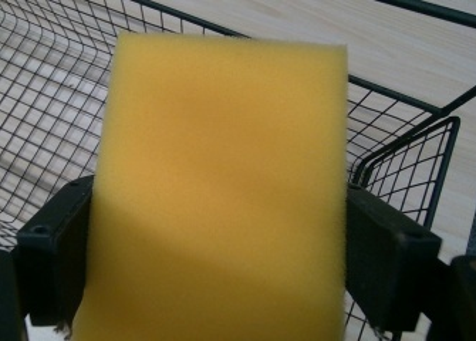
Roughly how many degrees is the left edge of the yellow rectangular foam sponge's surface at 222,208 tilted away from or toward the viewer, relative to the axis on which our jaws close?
3° away
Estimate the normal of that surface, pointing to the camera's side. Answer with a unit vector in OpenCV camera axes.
[0.15, -0.10, -0.98]
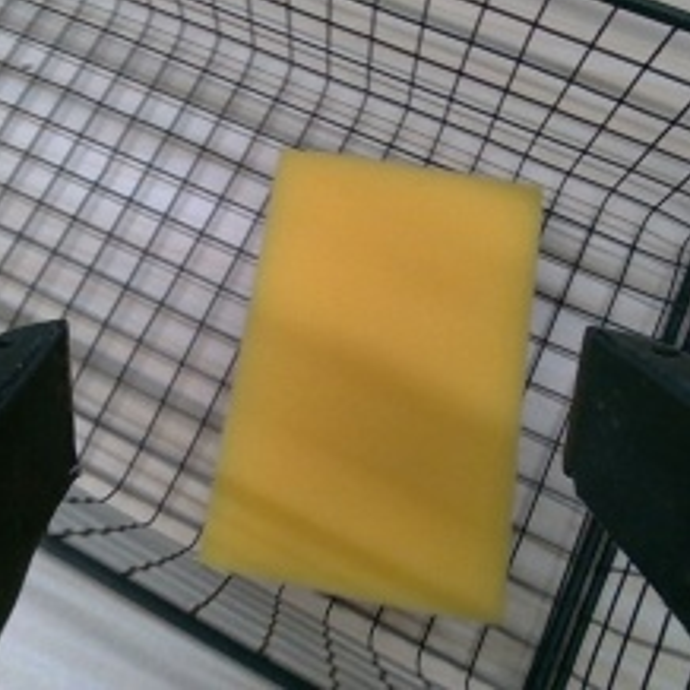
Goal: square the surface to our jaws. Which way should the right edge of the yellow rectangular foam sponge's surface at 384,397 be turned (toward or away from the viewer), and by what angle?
turn it 5° away from the viewer
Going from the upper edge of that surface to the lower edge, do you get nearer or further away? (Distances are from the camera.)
nearer
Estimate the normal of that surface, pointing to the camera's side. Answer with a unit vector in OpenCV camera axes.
[0.05, -0.23, -0.97]
